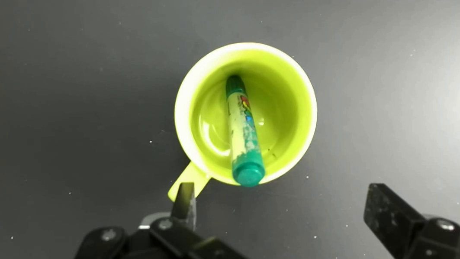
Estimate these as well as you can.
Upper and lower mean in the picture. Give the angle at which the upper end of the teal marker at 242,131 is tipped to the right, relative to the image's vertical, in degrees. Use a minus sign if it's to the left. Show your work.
Ends: upper 233,75; lower 251,186
Result: -9
